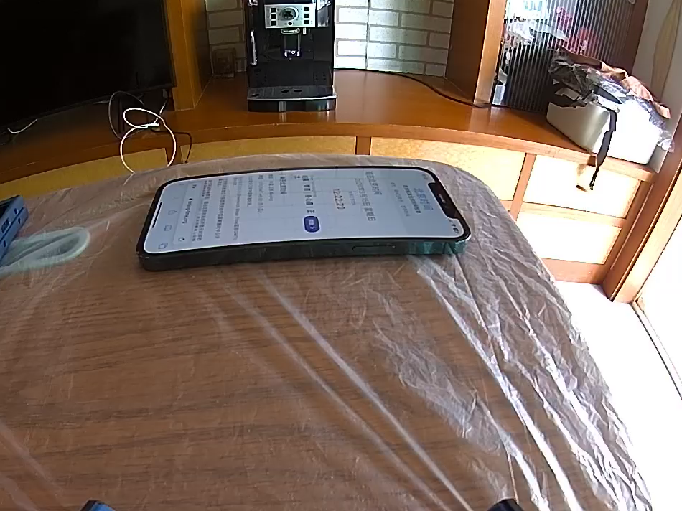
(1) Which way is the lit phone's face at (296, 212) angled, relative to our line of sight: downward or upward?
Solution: Upward.
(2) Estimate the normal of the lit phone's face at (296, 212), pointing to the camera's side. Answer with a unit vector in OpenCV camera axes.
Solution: (0.05, -0.78, -0.62)
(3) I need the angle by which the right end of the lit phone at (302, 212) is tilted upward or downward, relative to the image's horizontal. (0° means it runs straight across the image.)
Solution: 3° upward.
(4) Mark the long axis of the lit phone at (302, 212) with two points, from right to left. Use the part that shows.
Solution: (471, 212) and (133, 229)
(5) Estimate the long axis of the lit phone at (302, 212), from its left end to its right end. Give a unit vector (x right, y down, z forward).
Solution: (0.99, -0.05, 0.13)
